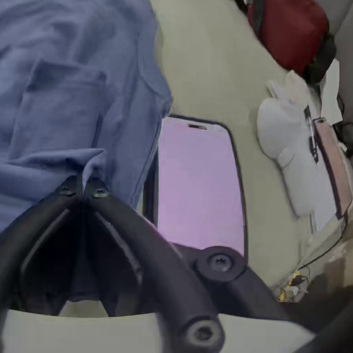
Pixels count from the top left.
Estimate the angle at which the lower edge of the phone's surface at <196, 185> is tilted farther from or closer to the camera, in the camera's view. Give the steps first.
Normal (right, down, forward): (0.47, -0.28, -0.84)
Result: 17 degrees closer to the camera
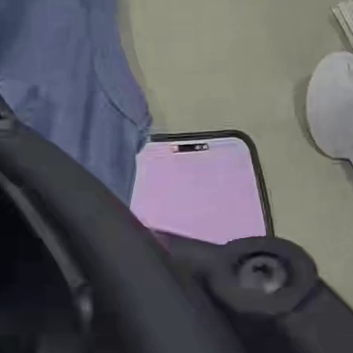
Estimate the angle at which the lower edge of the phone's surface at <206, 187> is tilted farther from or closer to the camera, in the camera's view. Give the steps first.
Normal (right, down, forward): (0.37, -0.29, -0.88)
Result: 18 degrees closer to the camera
